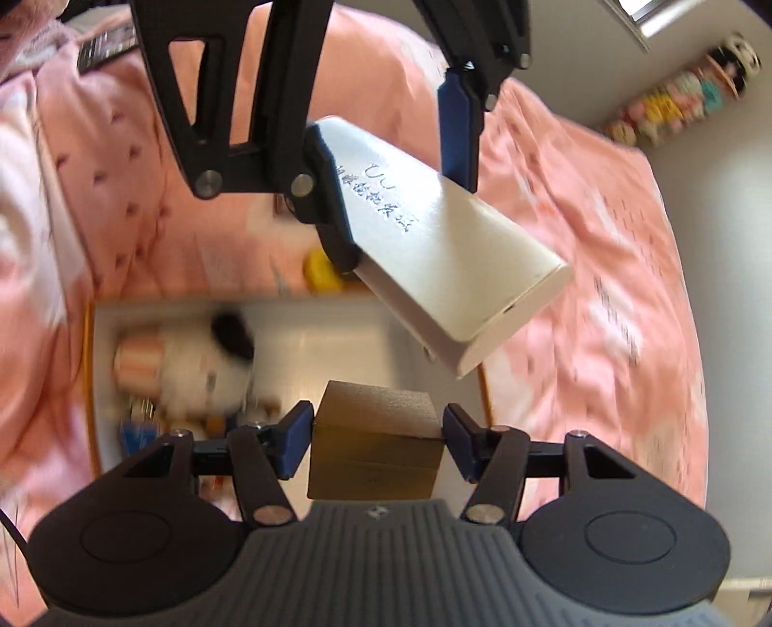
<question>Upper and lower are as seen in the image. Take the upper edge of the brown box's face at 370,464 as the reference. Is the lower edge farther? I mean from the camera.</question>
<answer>Yes.</answer>
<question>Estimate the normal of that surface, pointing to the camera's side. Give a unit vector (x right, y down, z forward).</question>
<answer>[0.01, 0.21, -0.98]</answer>
